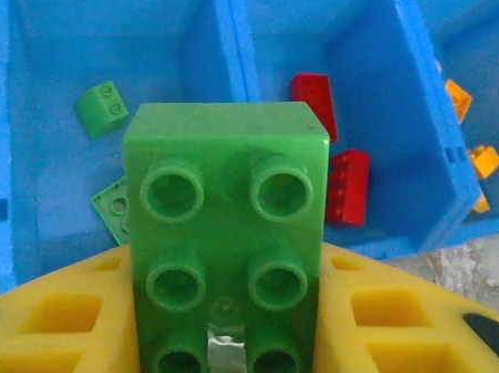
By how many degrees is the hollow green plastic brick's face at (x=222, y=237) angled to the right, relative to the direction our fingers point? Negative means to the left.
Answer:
2
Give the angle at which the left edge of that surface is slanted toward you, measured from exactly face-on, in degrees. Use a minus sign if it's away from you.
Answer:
2
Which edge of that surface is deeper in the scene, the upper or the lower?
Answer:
The lower edge
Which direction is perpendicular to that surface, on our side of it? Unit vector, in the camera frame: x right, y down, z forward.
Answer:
x=0.10, y=0.39, z=-0.92
